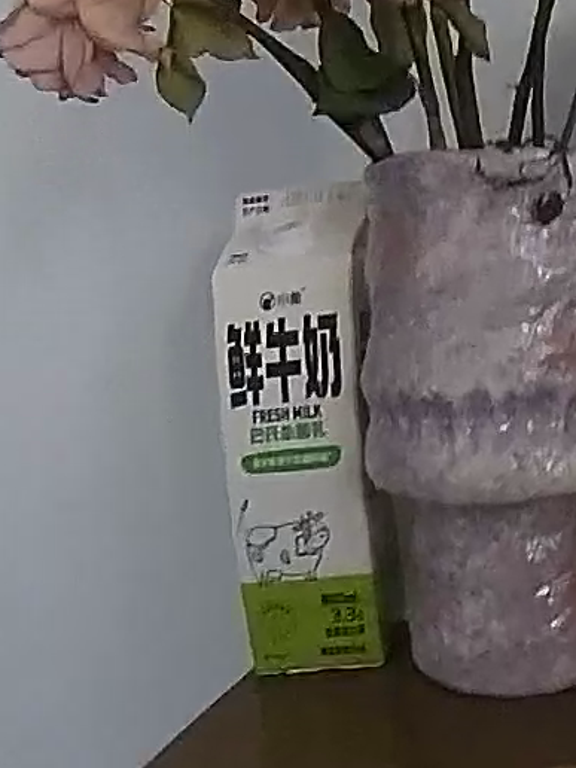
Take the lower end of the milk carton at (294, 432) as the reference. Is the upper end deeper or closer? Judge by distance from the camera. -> Closer
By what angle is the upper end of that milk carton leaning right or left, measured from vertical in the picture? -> Left by 4°
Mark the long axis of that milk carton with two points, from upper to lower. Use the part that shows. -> (286, 190) and (323, 673)
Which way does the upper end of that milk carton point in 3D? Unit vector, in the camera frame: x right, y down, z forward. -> x=-0.10, y=-0.99, z=-0.11
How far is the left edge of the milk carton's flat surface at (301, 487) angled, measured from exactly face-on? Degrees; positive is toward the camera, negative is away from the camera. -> -16
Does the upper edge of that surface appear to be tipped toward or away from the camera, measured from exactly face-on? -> Toward
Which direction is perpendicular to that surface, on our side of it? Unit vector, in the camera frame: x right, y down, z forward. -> x=-0.29, y=0.14, z=-0.95
